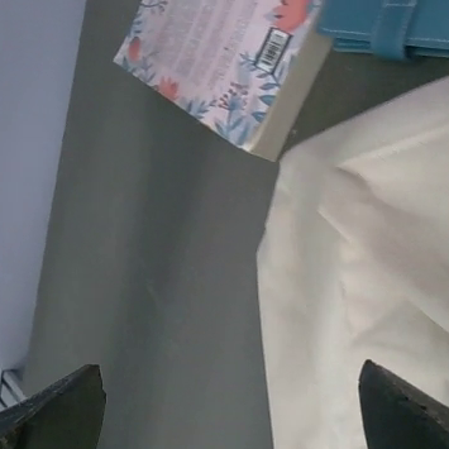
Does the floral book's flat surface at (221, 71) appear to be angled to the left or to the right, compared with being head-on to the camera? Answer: Left.
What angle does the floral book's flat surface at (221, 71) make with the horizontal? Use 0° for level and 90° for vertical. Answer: 9°.
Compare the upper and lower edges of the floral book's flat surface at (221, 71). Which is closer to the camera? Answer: Lower.
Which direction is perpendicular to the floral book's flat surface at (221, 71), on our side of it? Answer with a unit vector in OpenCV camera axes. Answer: [-0.69, -0.18, -0.70]
